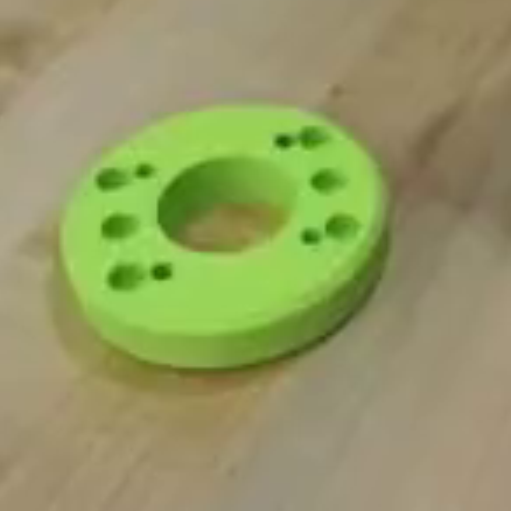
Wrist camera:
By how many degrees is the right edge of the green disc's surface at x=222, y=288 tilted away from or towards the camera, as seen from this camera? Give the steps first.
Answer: Normal (right, down, forward): x=-0.11, y=-0.66, z=-0.74
Result: Towards the camera by 10 degrees.
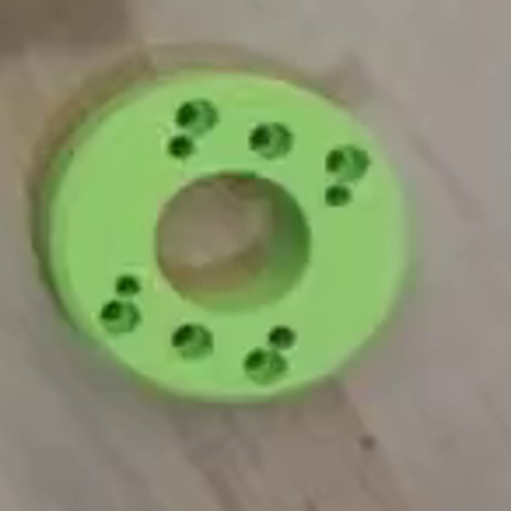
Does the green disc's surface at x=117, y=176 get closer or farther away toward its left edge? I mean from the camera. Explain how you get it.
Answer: Normal (right, down, forward): x=0.37, y=0.20, z=-0.91
Result: Closer.
